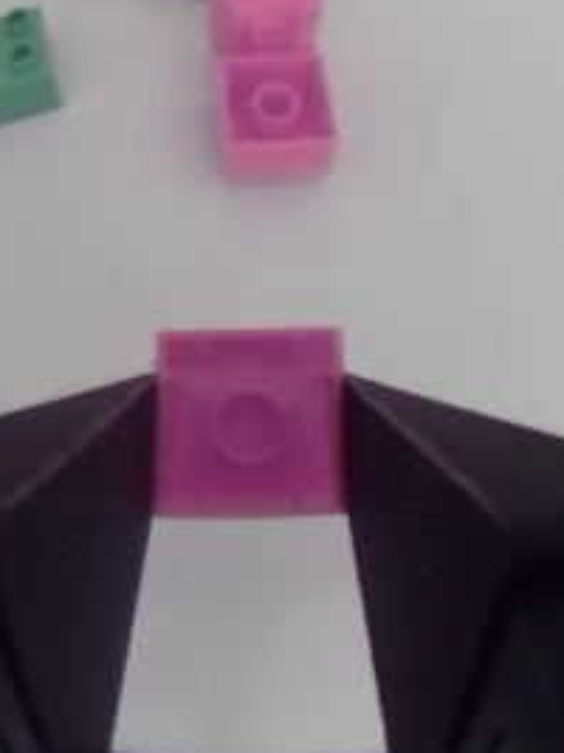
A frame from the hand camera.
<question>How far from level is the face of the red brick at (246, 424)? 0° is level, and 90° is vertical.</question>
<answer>14°</answer>
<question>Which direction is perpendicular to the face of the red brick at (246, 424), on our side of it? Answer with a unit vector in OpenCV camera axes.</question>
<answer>(0.02, 0.05, -1.00)</answer>
